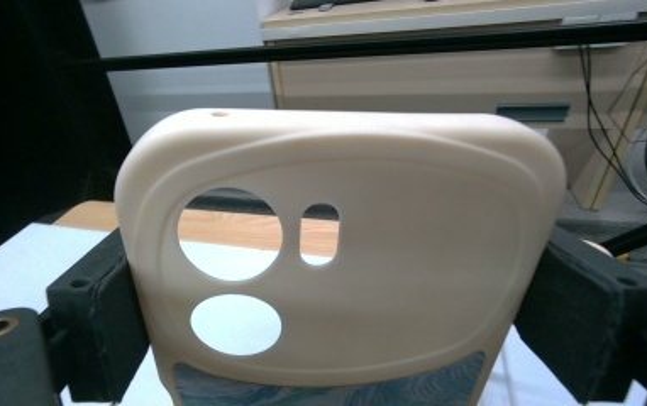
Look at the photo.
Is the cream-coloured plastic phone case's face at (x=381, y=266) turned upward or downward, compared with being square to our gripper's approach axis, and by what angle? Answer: Down by 5°
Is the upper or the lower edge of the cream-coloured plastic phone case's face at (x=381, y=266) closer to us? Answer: Upper
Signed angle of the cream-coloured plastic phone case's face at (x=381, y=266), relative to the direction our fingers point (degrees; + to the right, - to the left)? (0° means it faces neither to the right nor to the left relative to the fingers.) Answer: -1
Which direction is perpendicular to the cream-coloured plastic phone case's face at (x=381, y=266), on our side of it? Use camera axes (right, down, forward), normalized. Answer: [0.06, 0.38, -0.92]
